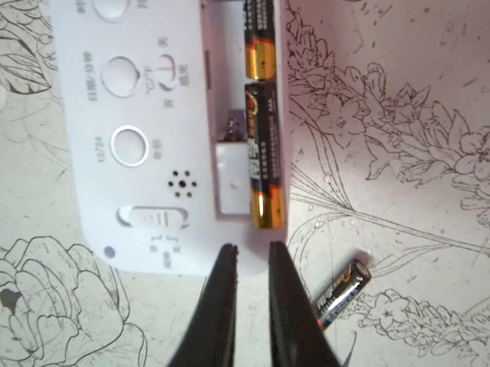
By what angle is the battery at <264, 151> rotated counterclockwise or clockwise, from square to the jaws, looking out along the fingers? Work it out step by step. Ends: upper <259, 81>; lower <268, 228>
Axis, lower to upper (right, down, forward): [-0.08, -0.90, -0.44]
Fingers: [0.02, -0.68, 0.73]
Result: counterclockwise by 5 degrees
